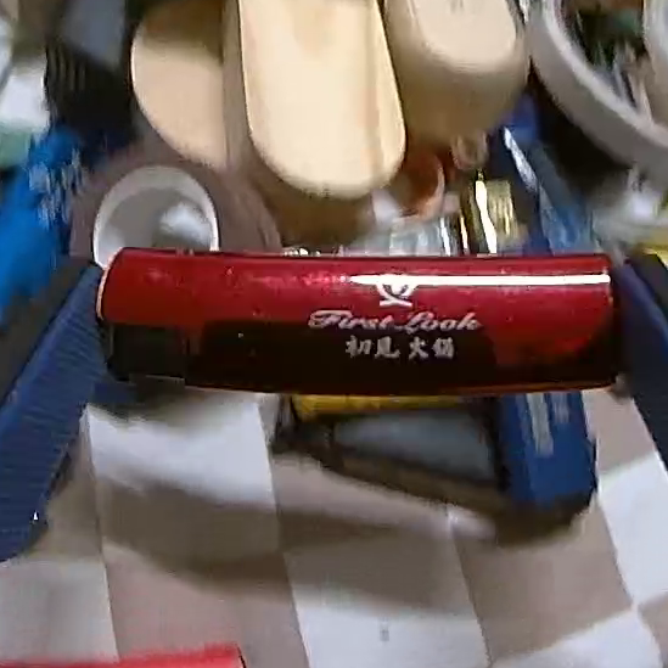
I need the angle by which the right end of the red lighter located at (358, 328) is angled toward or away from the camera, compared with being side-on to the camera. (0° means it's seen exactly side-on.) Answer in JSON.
{"direction": "toward", "degrees": 2}
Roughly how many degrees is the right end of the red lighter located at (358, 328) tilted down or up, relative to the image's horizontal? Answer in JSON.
{"direction": "none", "degrees": 0}
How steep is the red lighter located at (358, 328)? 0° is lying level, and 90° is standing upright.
15°
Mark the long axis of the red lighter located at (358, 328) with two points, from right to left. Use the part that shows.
(618, 319) and (98, 315)
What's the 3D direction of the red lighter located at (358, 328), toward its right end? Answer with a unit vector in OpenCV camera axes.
[1.00, 0.02, -0.07]
